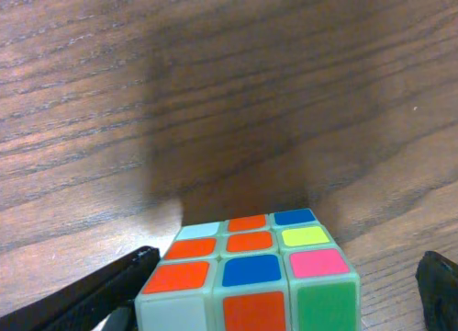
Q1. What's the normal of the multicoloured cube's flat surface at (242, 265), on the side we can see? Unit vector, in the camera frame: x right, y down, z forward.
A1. (-0.12, -0.98, -0.14)

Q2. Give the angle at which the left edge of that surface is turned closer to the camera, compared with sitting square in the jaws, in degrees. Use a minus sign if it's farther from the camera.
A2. -5

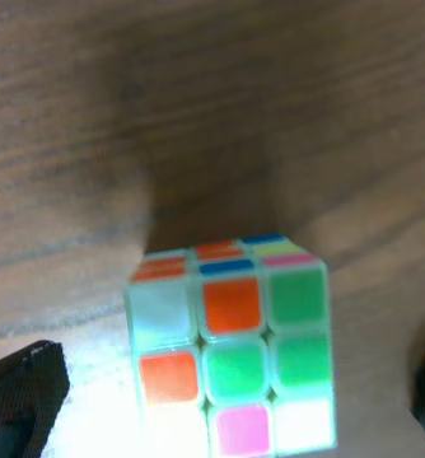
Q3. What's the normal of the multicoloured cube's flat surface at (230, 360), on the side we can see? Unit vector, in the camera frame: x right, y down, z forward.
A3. (0.03, 0.10, -0.99)

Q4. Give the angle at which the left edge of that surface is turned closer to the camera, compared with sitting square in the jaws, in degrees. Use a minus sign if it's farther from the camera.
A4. 8

